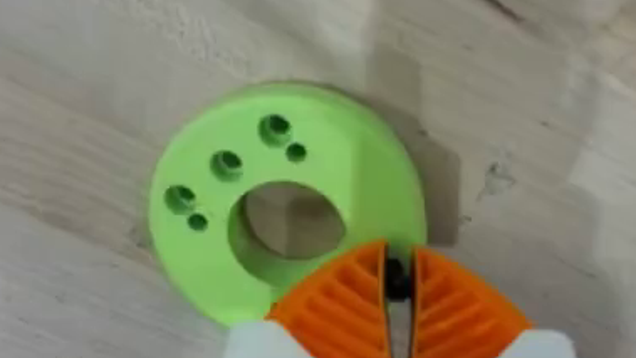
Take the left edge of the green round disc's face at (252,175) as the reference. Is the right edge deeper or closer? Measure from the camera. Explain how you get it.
Normal (right, down, forward): (-0.11, 0.33, -0.94)
Result: closer

